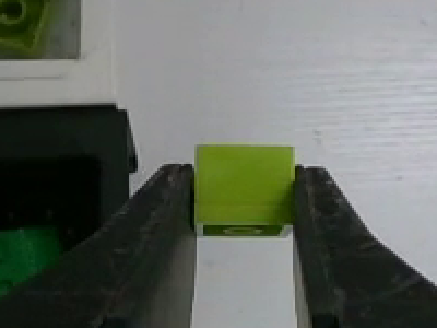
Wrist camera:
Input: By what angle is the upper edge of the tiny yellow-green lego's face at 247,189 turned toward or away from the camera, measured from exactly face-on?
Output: 14° away
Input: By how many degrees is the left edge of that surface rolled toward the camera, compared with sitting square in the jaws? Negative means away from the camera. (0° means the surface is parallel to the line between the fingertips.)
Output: 0
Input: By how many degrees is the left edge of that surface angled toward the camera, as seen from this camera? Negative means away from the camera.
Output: -2
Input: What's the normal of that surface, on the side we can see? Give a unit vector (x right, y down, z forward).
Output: (-0.07, -0.27, -0.96)
